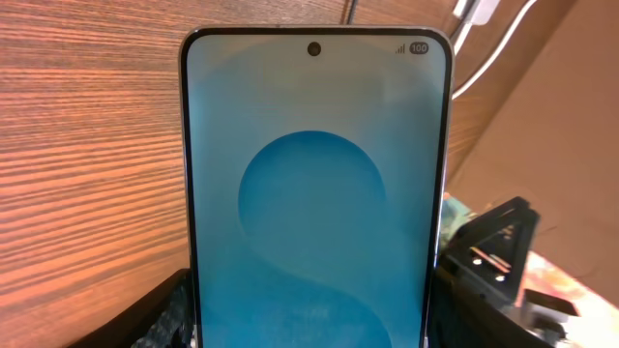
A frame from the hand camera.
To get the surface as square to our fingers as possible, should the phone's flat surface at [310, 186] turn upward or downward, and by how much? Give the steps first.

Normal (right, down, forward): x=0.00, y=0.20, z=-0.98
Fingers: x=0.01, y=-0.44, z=0.90
Result: Turn it 14 deg downward.

